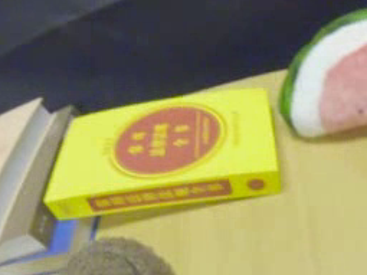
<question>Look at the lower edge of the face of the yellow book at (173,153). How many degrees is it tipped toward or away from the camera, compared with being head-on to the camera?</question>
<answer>48 degrees toward the camera.</answer>
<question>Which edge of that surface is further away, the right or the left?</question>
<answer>The left edge.</answer>
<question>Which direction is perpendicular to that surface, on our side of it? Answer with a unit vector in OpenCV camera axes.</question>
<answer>[-0.26, -0.74, -0.62]</answer>
